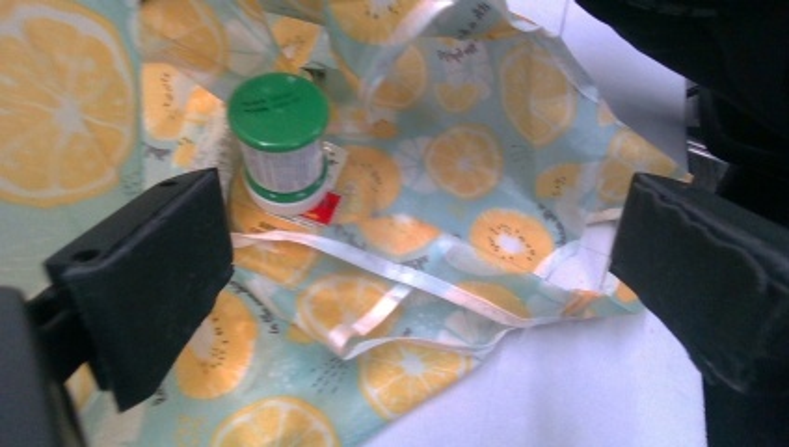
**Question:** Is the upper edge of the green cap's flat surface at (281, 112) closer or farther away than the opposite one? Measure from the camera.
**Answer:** farther away

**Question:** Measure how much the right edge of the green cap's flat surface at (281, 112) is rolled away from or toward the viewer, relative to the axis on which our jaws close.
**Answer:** away by 7°

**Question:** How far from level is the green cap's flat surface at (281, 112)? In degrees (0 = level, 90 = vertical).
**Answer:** 3°

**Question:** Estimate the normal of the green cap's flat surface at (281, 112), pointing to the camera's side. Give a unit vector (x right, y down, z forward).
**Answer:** (0.12, -0.48, -0.87)

